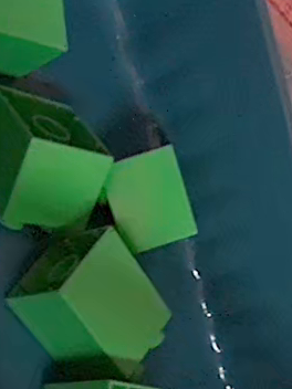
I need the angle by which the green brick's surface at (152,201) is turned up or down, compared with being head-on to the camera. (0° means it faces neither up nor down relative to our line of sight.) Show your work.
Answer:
Normal (right, down, forward): (0.07, 0.00, -1.00)
Result: 0°
